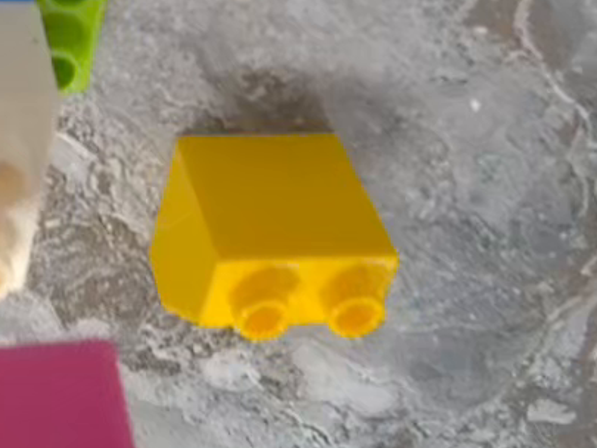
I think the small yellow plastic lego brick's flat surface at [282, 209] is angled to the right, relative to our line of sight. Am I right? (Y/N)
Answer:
Y
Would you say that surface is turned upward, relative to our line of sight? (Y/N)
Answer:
Y
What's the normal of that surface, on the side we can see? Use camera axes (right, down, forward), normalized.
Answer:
x=0.27, y=-0.69, z=-0.67
